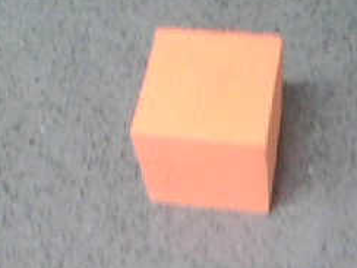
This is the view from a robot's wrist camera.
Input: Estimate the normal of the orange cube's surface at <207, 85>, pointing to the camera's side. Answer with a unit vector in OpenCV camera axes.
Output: (-0.11, -0.56, -0.82)
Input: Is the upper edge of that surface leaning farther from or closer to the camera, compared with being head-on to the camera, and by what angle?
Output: Farther by 38°
